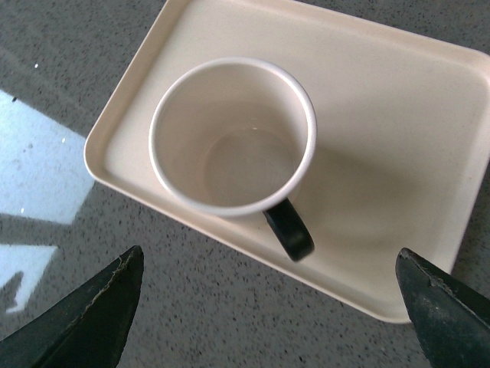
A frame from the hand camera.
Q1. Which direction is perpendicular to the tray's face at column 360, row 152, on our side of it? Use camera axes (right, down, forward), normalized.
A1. [-0.13, -0.26, -0.96]

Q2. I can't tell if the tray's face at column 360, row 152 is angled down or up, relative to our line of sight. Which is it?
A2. up

